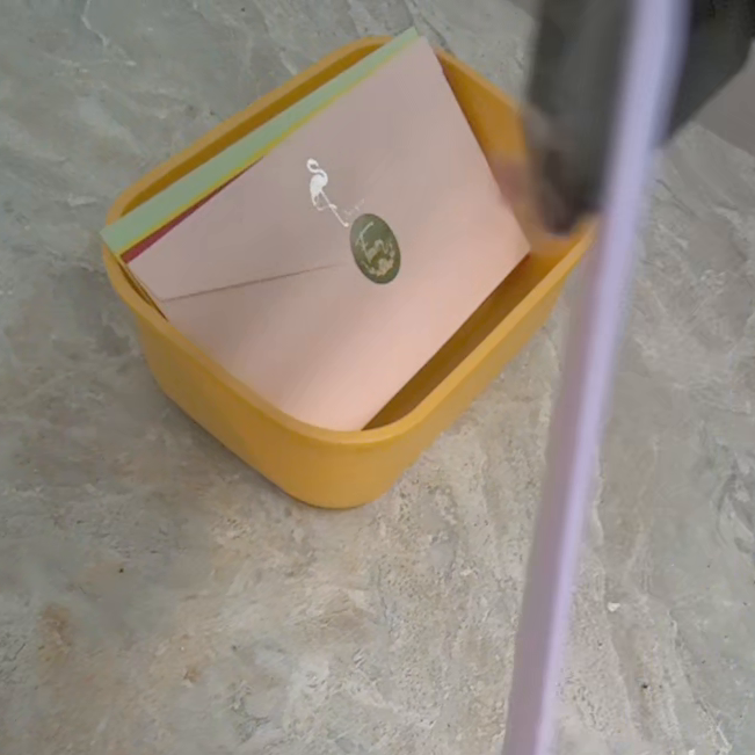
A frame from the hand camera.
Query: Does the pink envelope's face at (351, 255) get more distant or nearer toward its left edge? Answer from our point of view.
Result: nearer
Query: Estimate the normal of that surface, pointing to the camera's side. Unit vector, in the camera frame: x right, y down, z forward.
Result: (0.52, -0.28, -0.81)
